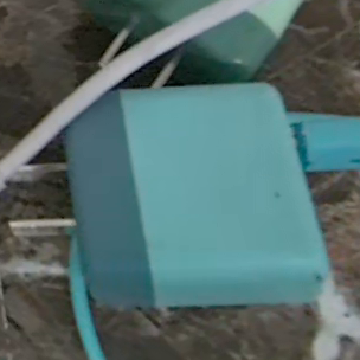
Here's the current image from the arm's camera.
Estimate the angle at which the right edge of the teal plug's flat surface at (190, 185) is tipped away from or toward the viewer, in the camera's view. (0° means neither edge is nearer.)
2 degrees away
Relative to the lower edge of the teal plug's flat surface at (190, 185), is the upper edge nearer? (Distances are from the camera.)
No
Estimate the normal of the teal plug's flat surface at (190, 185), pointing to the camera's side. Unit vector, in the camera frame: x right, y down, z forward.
(0.02, -0.32, -0.95)
